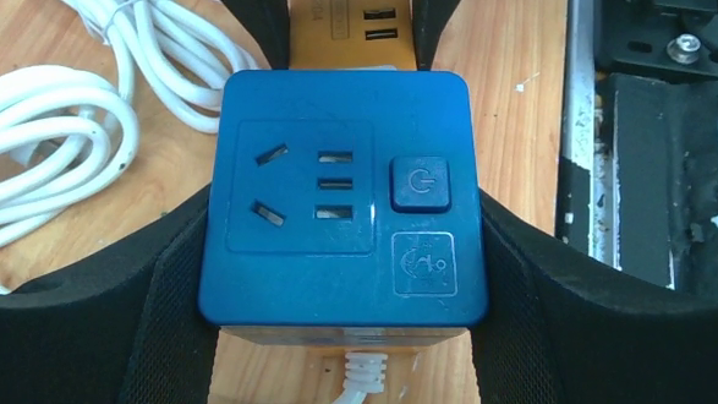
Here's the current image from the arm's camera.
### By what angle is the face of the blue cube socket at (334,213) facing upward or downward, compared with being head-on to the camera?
15° up

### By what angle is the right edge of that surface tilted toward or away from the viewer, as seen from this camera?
3° toward

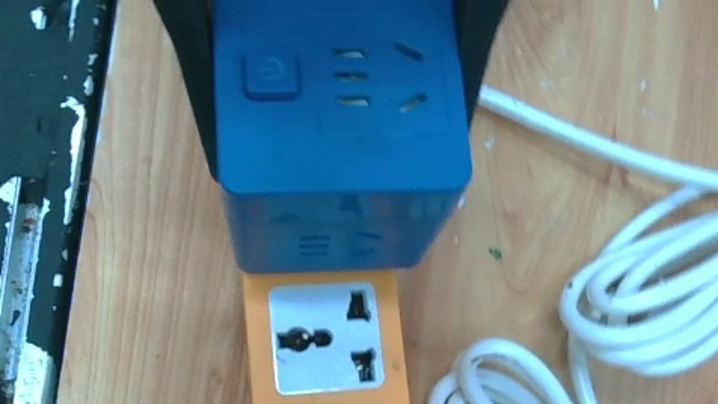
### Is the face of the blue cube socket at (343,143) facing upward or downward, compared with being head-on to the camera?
Up

